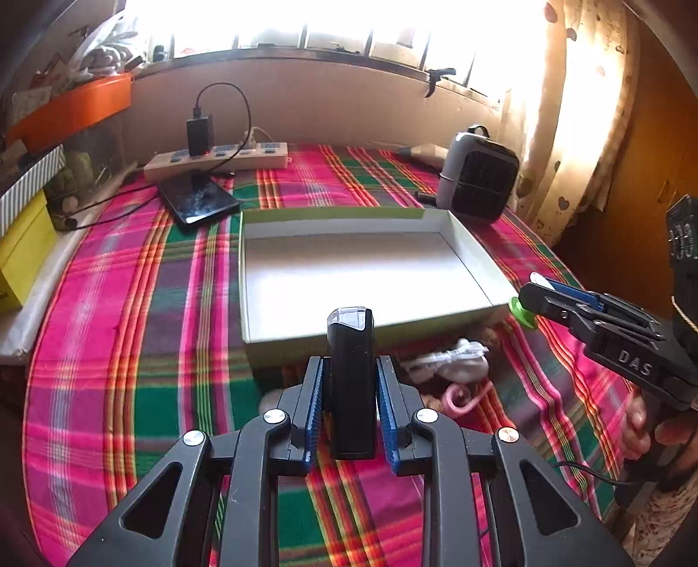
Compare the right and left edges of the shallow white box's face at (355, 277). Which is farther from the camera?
Right

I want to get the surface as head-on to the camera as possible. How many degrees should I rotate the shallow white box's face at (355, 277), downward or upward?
Turn it 46° down

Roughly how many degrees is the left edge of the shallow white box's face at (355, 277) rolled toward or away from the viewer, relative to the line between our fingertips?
9° toward

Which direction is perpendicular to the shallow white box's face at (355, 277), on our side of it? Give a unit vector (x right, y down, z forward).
[0.17, -0.69, -0.71]

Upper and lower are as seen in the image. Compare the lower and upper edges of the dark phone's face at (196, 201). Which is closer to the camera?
Lower

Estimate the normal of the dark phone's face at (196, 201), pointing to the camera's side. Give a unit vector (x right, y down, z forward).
[0.18, -0.68, -0.71]

